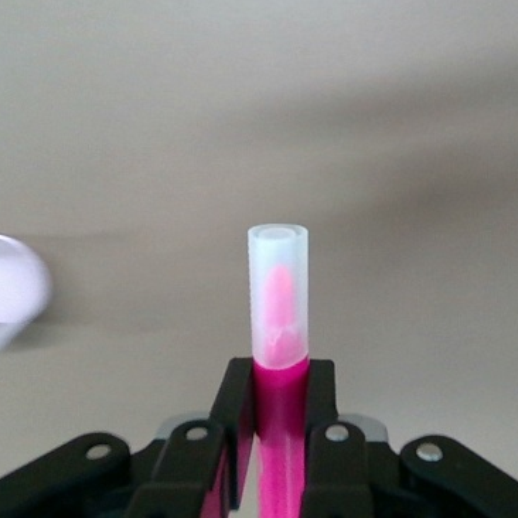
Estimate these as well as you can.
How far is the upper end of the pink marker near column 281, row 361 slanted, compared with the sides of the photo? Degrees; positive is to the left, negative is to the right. 0
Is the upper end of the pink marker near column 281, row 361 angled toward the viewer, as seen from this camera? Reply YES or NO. YES
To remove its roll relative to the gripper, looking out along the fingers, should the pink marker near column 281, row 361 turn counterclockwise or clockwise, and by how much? turn it CCW by 2°
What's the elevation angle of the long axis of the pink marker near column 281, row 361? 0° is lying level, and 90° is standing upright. 10°
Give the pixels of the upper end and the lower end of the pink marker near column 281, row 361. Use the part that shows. column 281, row 225 and column 280, row 517
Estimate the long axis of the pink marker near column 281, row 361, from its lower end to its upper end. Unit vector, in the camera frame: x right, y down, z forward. x=-0.01, y=-0.96, z=-0.28
